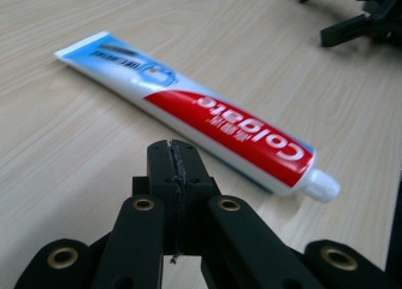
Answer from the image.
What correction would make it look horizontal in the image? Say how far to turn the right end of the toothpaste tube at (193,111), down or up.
Turn it up by 31 degrees
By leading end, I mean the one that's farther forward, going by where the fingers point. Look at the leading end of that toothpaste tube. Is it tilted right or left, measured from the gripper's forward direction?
Left
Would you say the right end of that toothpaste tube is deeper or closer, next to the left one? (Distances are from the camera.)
Closer
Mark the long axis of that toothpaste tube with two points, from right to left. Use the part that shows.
(335,195) and (63,35)
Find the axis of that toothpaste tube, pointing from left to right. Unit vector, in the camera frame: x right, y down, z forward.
[0.84, 0.53, -0.09]
